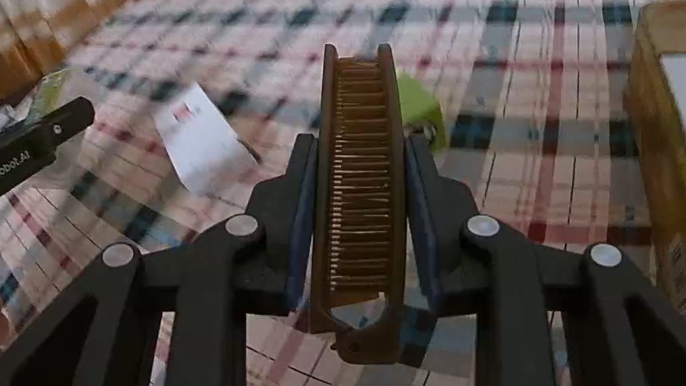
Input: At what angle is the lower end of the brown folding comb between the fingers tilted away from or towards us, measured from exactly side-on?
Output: 20° towards.
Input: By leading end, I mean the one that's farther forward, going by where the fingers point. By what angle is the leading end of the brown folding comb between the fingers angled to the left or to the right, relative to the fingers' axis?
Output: 3° right.
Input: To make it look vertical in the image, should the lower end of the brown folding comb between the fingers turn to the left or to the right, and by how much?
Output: Turn it 3° right.
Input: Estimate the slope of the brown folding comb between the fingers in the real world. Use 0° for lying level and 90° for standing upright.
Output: 14°.
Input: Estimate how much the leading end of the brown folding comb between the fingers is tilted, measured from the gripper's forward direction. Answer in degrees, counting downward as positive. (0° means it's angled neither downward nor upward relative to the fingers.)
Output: -35
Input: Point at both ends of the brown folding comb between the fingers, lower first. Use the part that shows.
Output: (x=349, y=363) and (x=365, y=44)
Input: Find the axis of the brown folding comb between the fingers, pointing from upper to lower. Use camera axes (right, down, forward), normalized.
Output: x=-0.06, y=0.94, z=-0.32
